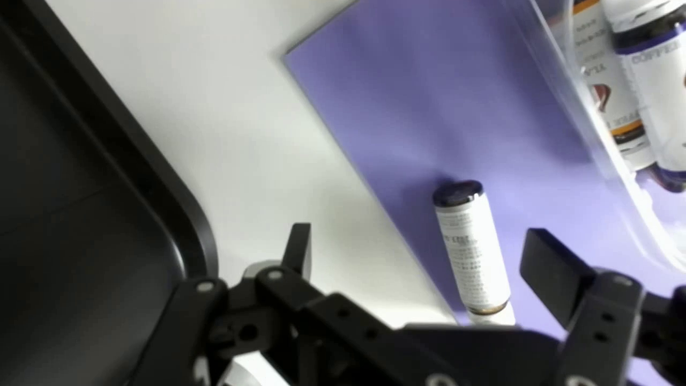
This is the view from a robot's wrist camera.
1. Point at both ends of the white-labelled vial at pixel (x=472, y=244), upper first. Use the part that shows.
(x=457, y=178) and (x=488, y=315)
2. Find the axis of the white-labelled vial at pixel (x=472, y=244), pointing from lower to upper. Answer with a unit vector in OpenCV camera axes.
(-0.29, -0.93, -0.25)
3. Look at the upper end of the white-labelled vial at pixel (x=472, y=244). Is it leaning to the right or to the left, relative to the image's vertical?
Left.
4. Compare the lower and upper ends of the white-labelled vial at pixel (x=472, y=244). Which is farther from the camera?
The lower end.
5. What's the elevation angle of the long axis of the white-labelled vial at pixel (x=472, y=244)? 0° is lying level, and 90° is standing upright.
1 deg.
